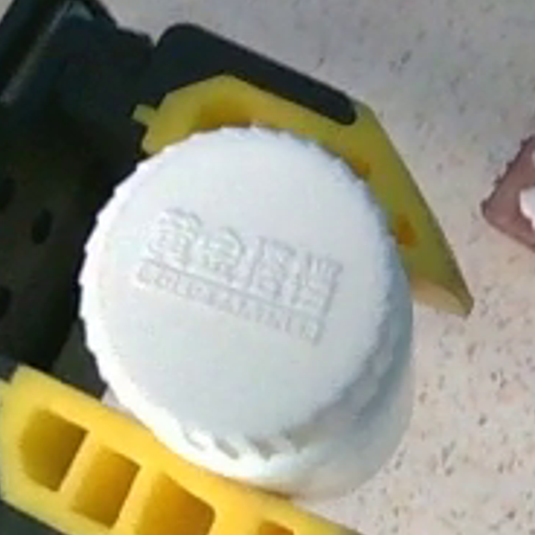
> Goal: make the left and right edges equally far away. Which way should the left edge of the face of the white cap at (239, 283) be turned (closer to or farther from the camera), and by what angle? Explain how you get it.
Normal (right, down, forward): x=-0.05, y=-0.22, z=-0.97
Result: turn it 4 degrees closer to the camera
